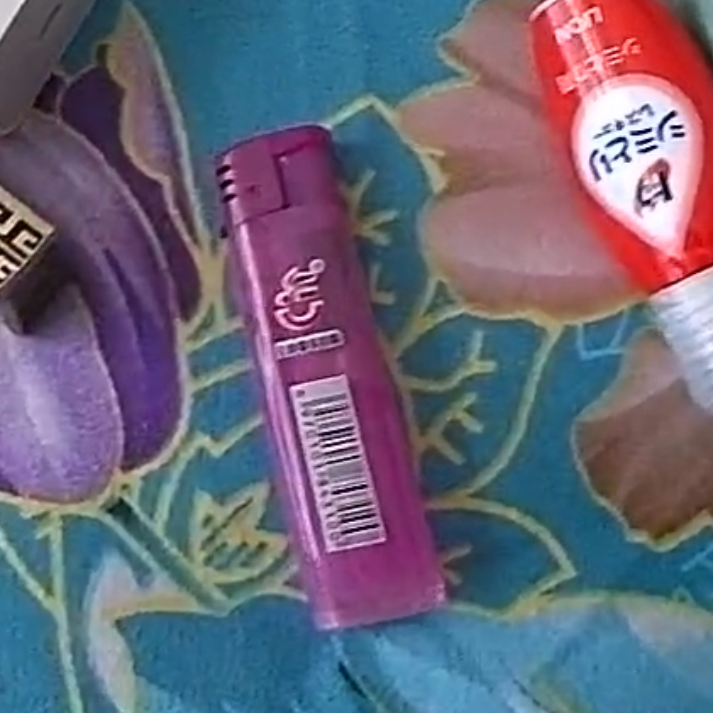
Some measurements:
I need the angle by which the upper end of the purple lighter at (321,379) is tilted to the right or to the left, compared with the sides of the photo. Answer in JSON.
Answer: {"direction": "left", "degrees": 14}
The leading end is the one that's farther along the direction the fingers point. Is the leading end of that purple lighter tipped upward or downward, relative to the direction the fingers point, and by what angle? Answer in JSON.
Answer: {"direction": "up", "degrees": 34}
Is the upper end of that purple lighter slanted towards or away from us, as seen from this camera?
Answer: away
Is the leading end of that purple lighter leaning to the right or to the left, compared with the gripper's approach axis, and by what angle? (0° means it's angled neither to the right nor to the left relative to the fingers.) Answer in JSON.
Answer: {"direction": "left", "degrees": 17}
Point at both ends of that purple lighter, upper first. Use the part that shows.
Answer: (262,133) and (388,619)
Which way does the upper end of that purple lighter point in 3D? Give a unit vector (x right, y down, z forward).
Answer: x=-0.24, y=-0.96, z=0.17
